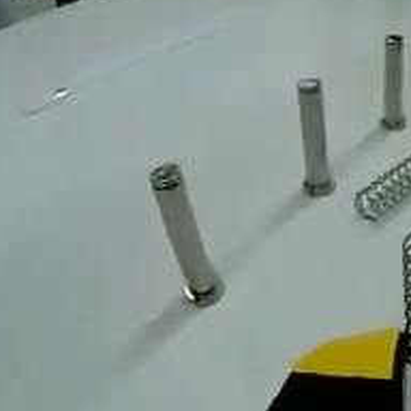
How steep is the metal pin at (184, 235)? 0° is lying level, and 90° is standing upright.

87 degrees.

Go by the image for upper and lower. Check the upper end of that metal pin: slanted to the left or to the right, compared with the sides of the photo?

Left.

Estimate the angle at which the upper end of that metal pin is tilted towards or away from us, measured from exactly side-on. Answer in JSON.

{"direction": "towards", "degrees": 41}

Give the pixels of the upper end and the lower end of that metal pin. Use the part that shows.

(162, 164) and (210, 304)

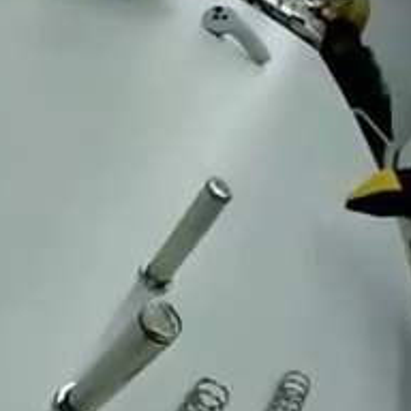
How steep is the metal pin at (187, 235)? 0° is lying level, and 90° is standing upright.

89 degrees.

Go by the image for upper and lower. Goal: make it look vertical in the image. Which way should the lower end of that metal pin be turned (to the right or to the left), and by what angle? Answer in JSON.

{"turn": "right", "degrees": 36}

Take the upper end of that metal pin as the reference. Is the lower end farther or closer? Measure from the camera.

Farther.

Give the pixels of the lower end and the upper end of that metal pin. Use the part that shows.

(147, 286) and (224, 182)

